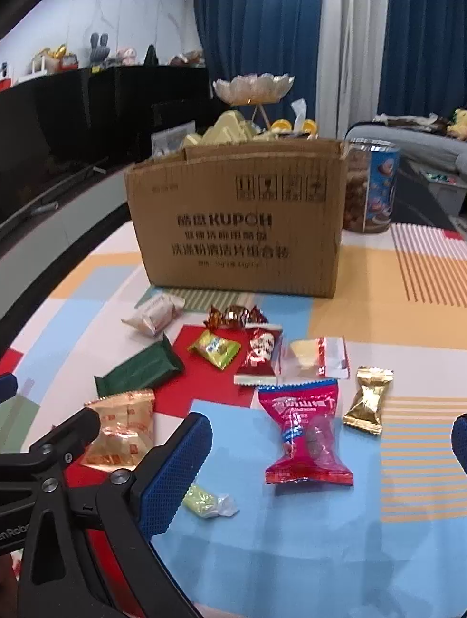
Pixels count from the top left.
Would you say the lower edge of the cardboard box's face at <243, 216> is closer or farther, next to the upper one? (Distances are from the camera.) farther
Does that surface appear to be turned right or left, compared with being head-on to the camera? left
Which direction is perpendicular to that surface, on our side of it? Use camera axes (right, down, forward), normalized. [-0.32, 0.64, -0.70]
